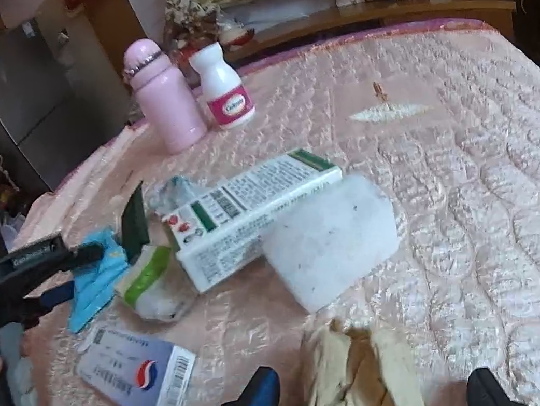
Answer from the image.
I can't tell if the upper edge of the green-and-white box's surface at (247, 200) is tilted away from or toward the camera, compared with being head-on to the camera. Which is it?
Away
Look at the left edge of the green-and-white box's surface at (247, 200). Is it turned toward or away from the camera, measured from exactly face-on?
Away
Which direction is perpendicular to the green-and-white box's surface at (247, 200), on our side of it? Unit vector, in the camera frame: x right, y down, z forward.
[-0.25, -0.81, -0.53]
